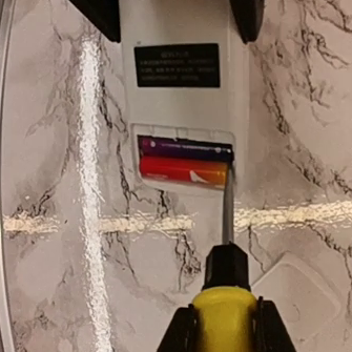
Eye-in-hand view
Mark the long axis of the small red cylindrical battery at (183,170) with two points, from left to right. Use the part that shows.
(139,166) and (226,174)

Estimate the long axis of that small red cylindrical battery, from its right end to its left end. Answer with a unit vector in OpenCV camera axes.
[-0.90, -0.09, 0.43]

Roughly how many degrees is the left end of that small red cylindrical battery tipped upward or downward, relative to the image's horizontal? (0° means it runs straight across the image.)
upward by 5 deg

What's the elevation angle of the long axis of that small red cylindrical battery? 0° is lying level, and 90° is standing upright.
19 deg

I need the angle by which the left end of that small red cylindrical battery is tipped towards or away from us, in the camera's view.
away from us by 25 deg

